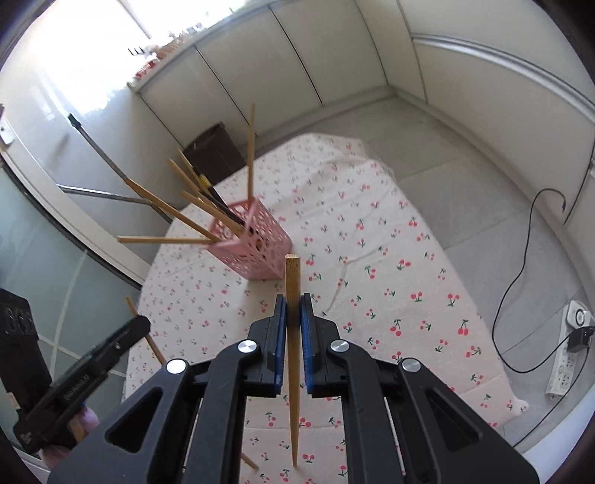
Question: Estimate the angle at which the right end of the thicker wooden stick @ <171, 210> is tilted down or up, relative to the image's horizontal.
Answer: 33° down

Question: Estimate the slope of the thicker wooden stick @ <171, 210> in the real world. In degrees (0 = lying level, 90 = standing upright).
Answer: 69°

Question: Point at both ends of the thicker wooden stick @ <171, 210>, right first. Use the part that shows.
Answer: <219, 241> and <125, 180>

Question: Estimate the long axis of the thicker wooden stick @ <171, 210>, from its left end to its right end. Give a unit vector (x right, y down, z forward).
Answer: (0.70, 0.50, 0.51)

